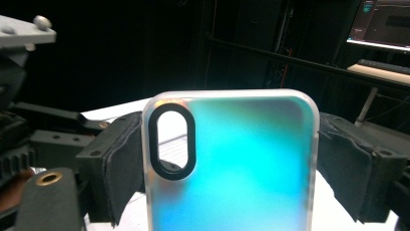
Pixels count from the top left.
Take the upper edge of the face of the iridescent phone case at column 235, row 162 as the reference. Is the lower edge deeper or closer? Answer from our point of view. Deeper
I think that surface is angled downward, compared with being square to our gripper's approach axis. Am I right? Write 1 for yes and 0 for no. 0
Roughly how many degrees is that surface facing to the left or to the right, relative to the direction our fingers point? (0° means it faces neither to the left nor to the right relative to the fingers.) 0 degrees
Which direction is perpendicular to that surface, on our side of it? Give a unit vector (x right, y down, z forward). [-0.01, 0.15, -0.99]
